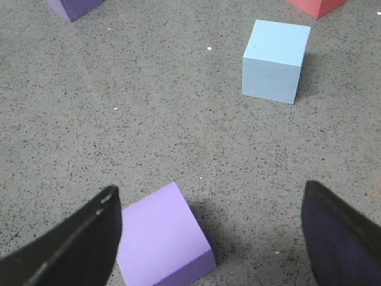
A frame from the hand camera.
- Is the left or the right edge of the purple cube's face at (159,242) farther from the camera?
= left
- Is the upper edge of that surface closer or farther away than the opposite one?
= farther away
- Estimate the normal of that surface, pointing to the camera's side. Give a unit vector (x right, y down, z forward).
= (-0.13, -0.50, -0.86)
